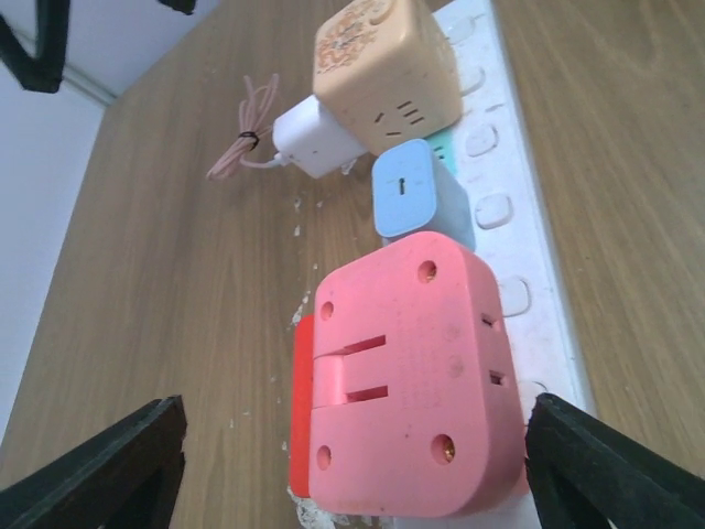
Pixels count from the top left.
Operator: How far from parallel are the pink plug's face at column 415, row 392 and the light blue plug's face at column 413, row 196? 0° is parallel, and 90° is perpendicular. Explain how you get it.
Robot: Normal (right, down, forward): x=-0.69, y=-0.33, z=-0.65
Other normal: x=-0.54, y=-0.37, z=-0.76
Result: 11 deg
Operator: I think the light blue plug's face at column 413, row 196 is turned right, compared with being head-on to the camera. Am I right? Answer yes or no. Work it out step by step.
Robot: Normal (right, down, forward): x=-0.54, y=-0.37, z=-0.76
Result: No
